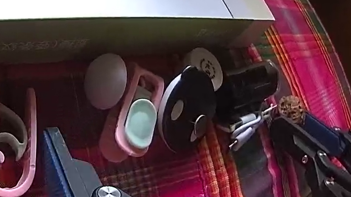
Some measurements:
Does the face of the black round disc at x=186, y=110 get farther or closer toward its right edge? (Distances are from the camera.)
farther
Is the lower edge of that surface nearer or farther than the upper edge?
farther
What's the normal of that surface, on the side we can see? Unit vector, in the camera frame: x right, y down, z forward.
x=0.74, y=0.24, z=-0.63
